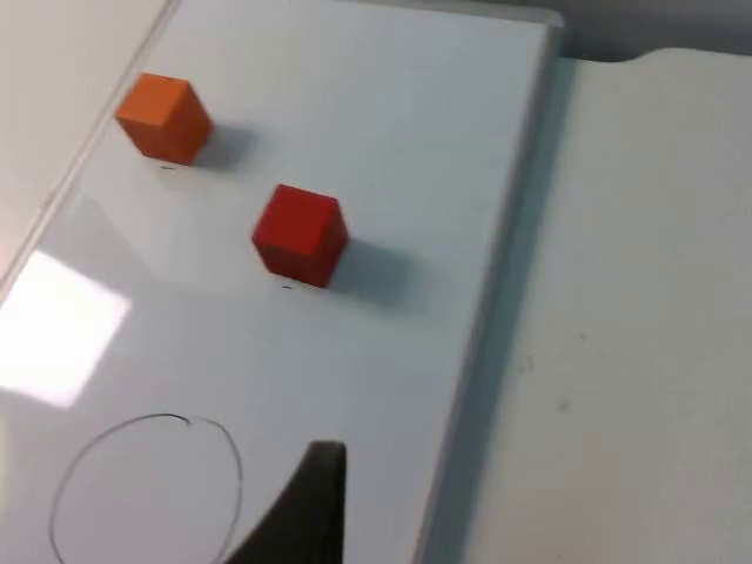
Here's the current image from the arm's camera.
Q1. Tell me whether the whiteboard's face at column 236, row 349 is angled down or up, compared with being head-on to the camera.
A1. up

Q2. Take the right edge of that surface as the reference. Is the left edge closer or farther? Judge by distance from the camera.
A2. farther

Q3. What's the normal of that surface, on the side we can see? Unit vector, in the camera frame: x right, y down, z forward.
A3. (-0.16, -0.49, -0.86)

